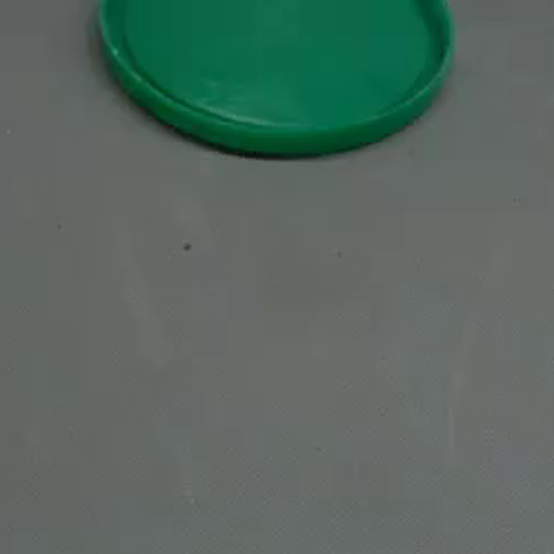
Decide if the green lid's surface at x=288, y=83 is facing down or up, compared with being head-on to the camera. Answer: Up.
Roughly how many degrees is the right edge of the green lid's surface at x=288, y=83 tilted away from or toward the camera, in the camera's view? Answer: Away from the camera by 7 degrees.
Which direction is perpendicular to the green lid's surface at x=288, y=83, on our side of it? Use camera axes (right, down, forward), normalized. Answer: (0.07, -0.71, -0.70)
